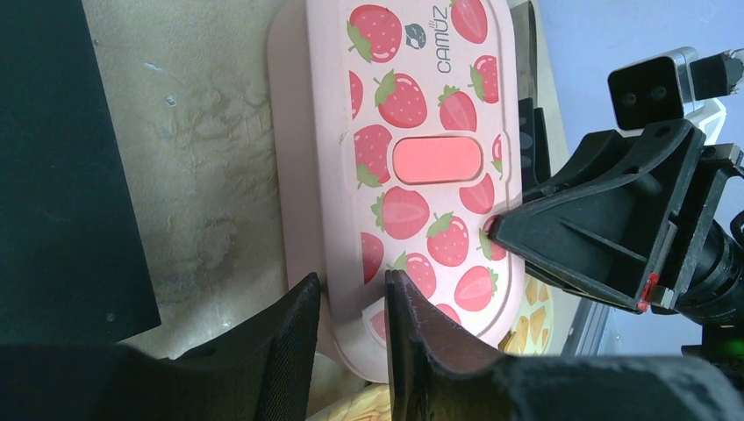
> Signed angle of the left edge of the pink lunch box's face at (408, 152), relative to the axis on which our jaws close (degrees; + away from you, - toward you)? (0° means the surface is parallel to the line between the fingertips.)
-27
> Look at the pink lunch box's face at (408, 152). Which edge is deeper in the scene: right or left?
The right edge
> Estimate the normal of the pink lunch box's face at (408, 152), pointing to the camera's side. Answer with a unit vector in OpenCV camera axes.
[0.46, -0.01, -0.89]
